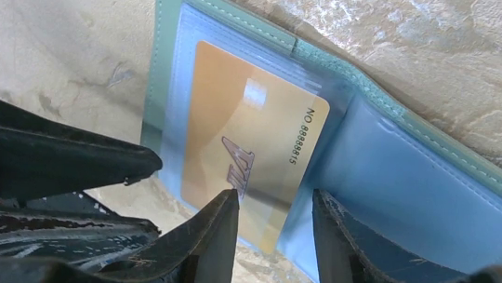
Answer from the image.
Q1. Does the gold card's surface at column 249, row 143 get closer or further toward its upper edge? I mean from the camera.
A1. closer

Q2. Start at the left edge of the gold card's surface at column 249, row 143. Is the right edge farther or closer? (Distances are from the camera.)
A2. closer

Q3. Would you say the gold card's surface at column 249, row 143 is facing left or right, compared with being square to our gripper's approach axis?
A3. left

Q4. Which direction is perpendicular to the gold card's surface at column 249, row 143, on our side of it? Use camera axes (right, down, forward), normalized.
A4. [-0.56, 0.43, -0.71]

